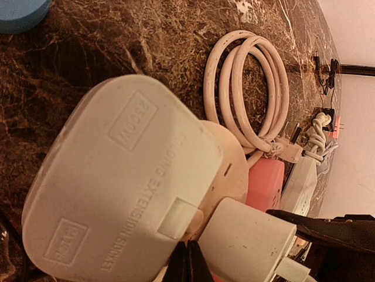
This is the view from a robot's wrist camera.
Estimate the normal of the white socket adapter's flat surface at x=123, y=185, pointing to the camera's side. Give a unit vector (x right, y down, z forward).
x=0.64, y=0.17, z=-0.75
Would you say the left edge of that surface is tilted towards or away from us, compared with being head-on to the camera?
towards
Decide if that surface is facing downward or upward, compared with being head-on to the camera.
down
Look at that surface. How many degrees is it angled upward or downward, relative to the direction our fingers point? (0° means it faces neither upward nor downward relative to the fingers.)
up by 10°
